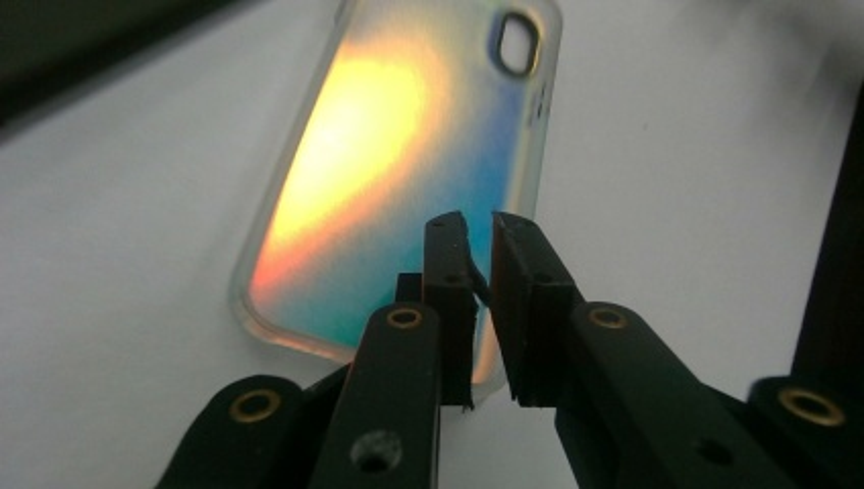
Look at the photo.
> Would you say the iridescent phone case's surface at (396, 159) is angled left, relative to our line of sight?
No.
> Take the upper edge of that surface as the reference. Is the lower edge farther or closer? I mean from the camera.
Closer.
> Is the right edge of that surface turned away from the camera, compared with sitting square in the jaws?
Yes.
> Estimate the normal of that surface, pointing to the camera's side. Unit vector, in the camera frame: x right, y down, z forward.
x=0.41, y=-0.26, z=-0.87
